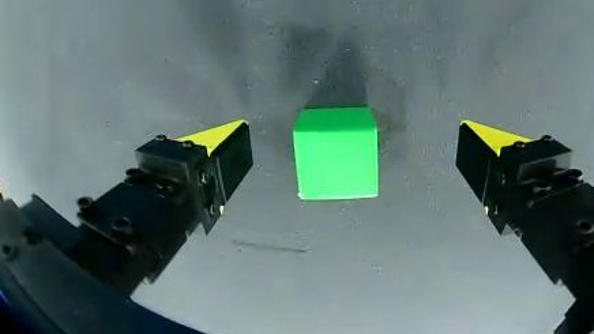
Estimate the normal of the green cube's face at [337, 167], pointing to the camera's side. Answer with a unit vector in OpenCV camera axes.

(-0.16, 0.43, -0.89)

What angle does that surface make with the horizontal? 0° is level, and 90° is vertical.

2°.

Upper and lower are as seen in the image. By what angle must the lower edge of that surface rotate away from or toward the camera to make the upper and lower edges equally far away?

Turn it toward the camera by 25°.

